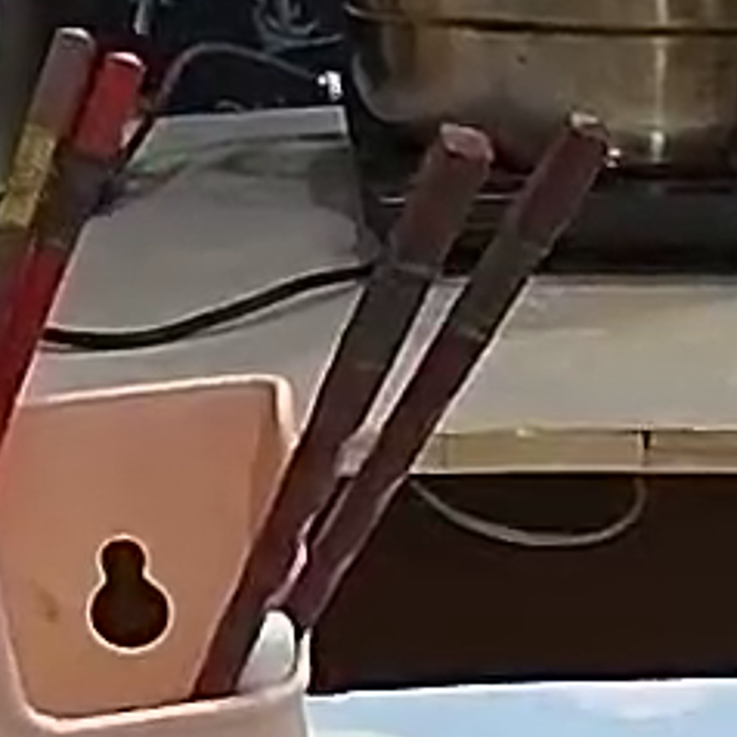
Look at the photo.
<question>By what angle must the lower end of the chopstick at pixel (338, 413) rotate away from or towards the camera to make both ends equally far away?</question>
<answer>Turn it towards the camera by 38°.</answer>
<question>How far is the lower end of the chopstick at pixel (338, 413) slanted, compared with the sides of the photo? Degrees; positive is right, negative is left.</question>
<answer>-26</answer>
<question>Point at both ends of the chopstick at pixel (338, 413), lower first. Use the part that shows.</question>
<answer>(203, 700) and (475, 131)</answer>
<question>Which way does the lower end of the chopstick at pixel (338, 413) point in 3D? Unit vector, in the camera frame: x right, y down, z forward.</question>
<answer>[-0.35, 0.74, 0.58]</answer>
